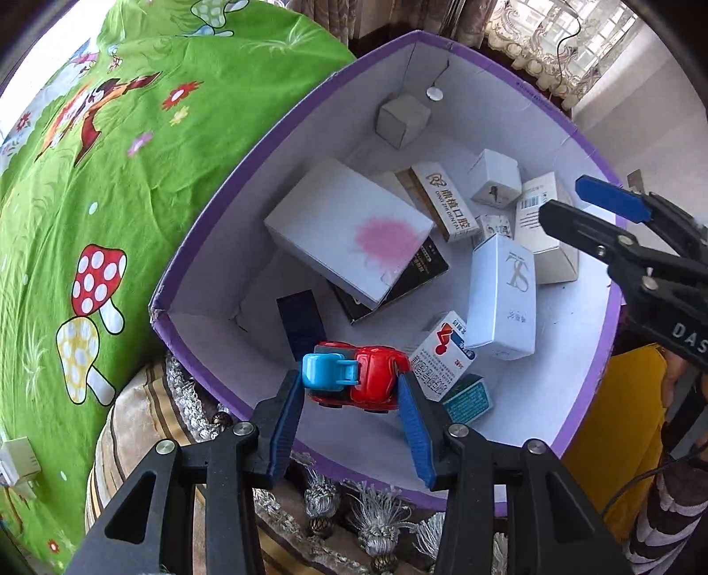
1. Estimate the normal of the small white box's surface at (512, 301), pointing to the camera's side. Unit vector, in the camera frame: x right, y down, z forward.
[0.18, -0.31, -0.93]
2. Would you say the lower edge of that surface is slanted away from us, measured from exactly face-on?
No
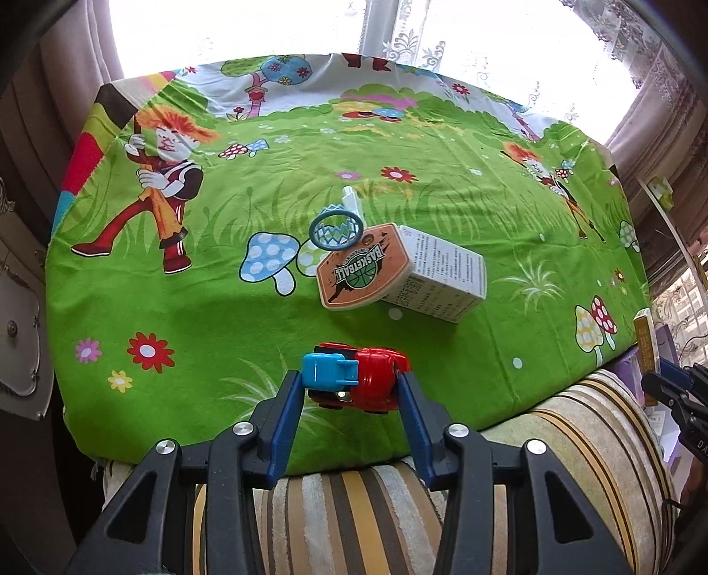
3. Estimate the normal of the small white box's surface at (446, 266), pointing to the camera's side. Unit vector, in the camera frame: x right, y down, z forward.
[0.17, -0.51, -0.84]
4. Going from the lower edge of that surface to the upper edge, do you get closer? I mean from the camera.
No
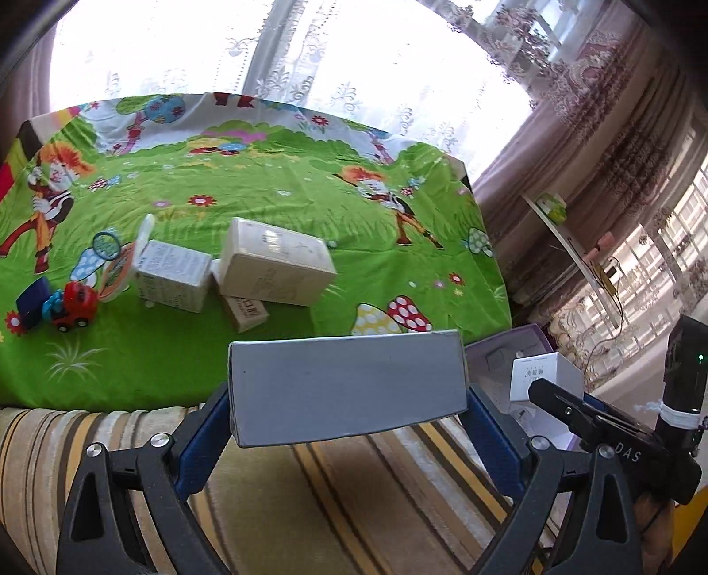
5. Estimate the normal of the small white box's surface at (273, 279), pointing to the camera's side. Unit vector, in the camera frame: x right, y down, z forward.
[0.31, 0.76, -0.58]
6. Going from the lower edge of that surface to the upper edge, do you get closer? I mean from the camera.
Yes
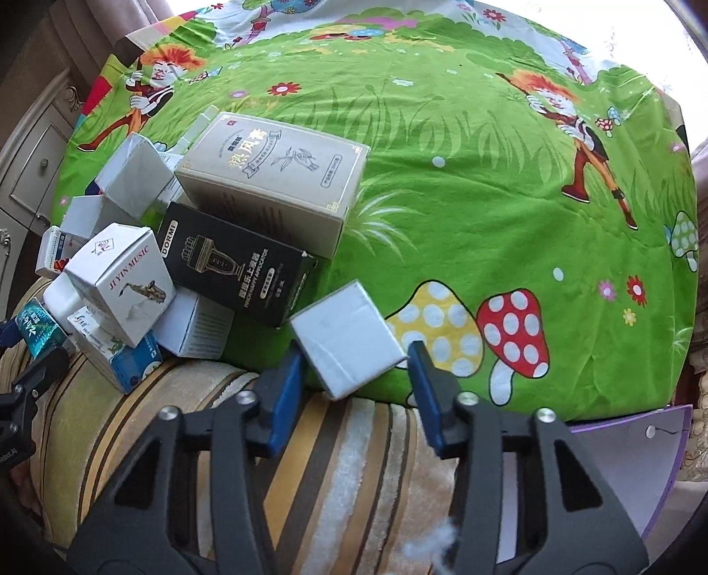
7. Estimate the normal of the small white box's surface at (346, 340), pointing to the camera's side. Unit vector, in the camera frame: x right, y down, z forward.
[-0.05, -0.33, -0.94]
